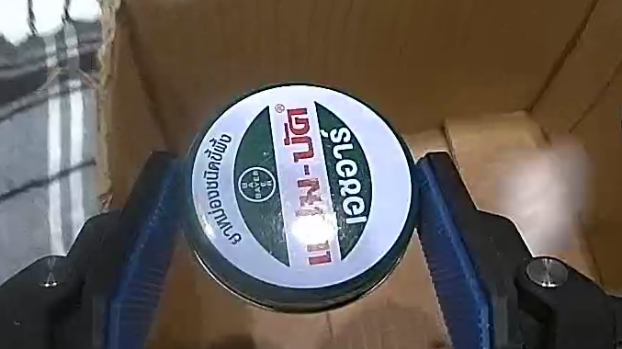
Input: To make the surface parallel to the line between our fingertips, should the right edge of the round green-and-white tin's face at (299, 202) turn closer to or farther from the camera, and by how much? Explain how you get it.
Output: Normal (right, down, forward): (0.06, -0.34, -0.94)
Line between the fingertips: (1.00, 0.00, 0.04)
Result: Turn it 2 degrees closer to the camera.
